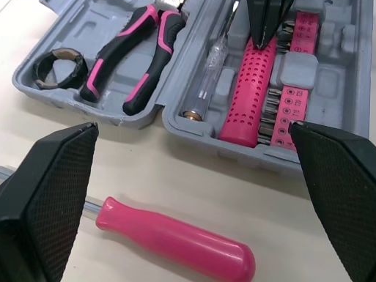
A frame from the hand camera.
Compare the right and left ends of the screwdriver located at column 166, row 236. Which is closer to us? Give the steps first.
Ends: right column 254, row 270; left column 83, row 204
Axis, left to right (right, down, forward): (0.93, 0.23, -0.28)
Result: right
